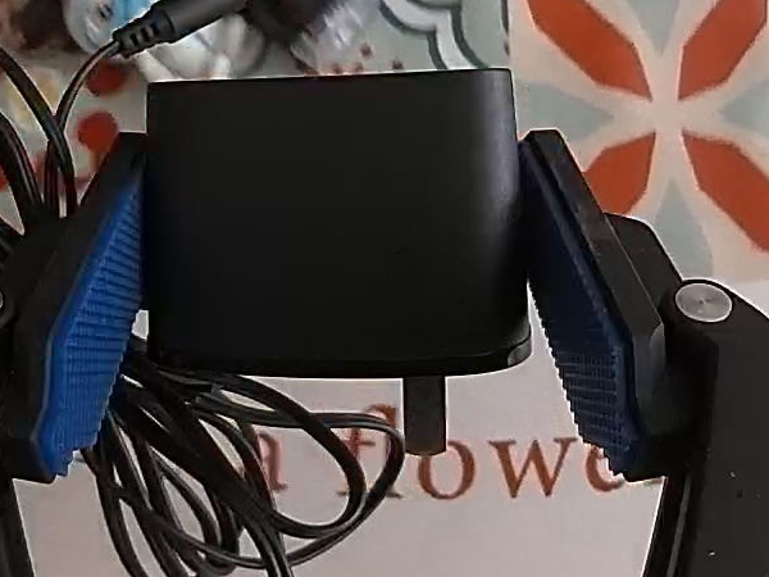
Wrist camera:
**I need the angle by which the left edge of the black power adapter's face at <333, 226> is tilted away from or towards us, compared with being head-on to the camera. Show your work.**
Normal (right, down, forward): (0.00, 0.05, -1.00)
Result: 4 degrees away.

